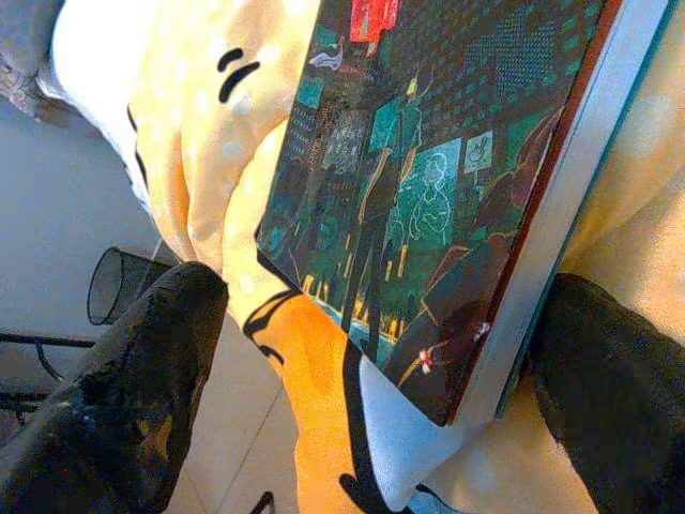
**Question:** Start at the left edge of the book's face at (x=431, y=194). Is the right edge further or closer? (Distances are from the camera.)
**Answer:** Closer

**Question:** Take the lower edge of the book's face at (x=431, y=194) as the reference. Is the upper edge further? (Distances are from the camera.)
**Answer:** Yes

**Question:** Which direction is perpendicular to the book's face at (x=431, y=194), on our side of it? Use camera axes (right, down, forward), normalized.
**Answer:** x=-0.86, y=-0.13, z=-0.49

